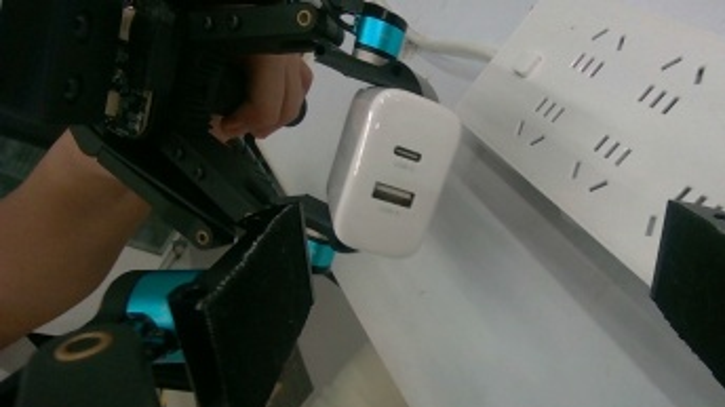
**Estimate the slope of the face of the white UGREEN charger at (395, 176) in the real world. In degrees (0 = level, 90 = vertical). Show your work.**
Normal (right, down, forward): (-0.02, 0.28, -0.96)
Up: (-0.74, -0.41, -0.53)
Result: 65°.

